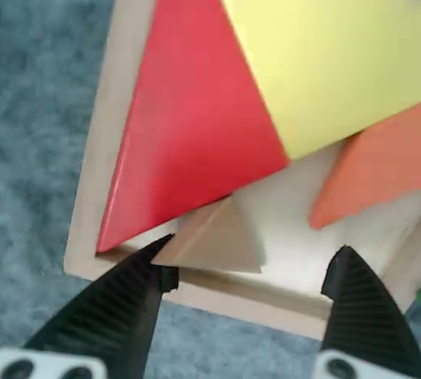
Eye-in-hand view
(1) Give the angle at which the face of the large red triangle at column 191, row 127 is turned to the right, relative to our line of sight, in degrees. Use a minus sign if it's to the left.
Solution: -4
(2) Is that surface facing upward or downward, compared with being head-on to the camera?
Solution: down
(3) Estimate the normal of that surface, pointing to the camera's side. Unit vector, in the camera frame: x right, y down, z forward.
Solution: x=-0.01, y=0.39, z=-0.92
